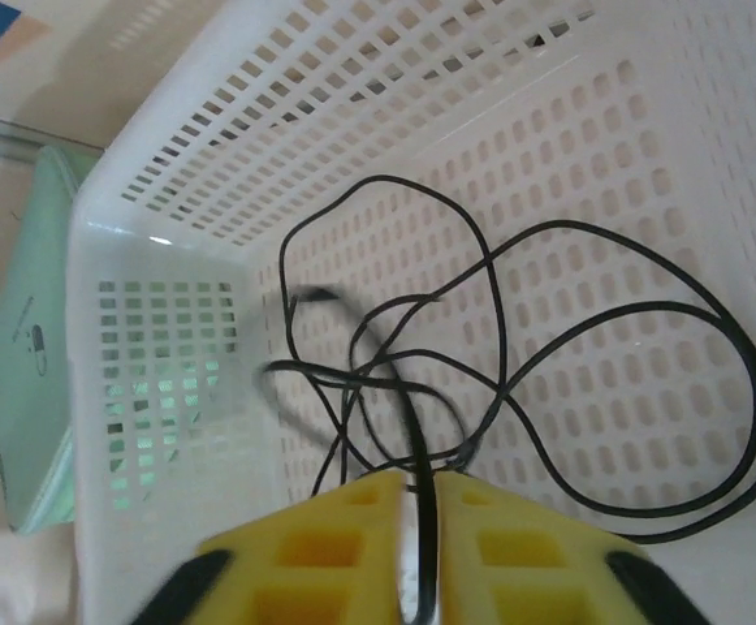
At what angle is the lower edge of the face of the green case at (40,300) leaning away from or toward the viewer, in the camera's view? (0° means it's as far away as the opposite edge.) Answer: 3° toward
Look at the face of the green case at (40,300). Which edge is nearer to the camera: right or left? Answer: Right
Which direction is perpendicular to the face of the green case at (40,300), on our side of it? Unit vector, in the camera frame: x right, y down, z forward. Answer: [-0.64, 0.00, -0.77]
